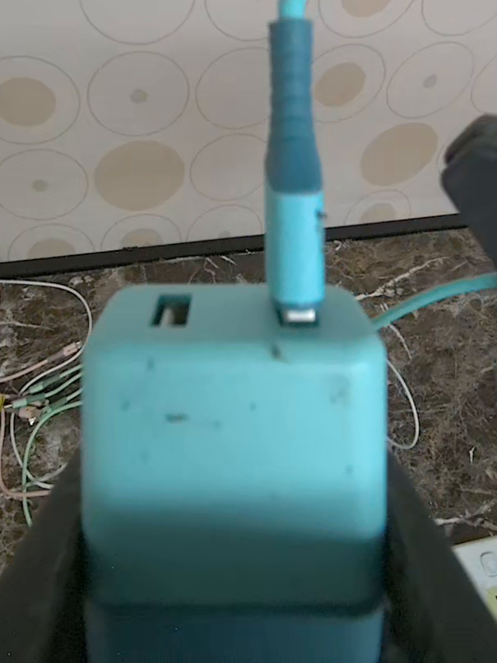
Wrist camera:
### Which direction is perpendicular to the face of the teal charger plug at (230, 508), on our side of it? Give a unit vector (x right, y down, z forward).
x=0.03, y=0.34, z=-0.94

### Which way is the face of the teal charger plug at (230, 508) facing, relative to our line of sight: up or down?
Down.

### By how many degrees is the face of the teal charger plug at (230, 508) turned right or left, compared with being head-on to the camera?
0°.

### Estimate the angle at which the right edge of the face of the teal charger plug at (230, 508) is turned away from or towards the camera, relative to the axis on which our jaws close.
1° towards the camera.

